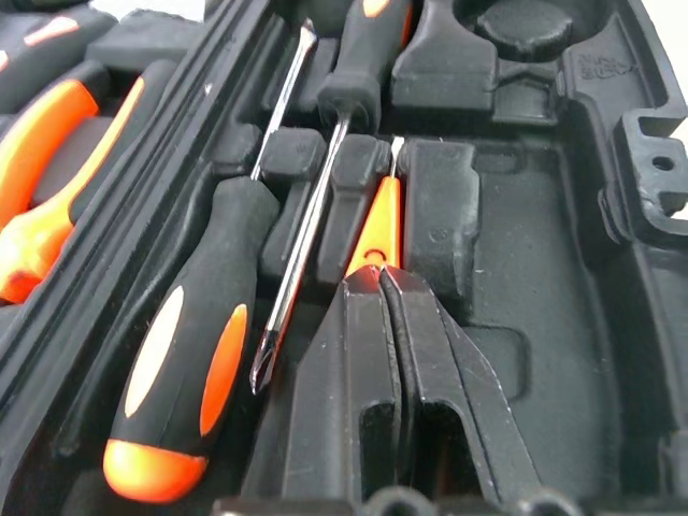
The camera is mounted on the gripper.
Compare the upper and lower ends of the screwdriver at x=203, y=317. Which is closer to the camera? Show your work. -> Ends: lower x=138, y=500; upper x=259, y=162
Axis, upper to lower (right, down, forward): [-0.16, 0.84, -0.53]
Result: lower
